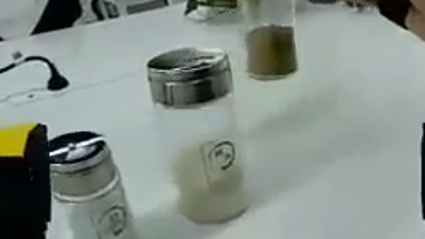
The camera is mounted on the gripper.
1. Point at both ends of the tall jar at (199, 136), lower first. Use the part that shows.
(219, 222) and (181, 48)
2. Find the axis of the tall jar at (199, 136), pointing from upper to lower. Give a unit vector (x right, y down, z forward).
x=0.17, y=0.91, z=0.37
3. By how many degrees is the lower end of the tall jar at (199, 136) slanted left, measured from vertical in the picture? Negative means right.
-12
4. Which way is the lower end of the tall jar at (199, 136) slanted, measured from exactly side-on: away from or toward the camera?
away
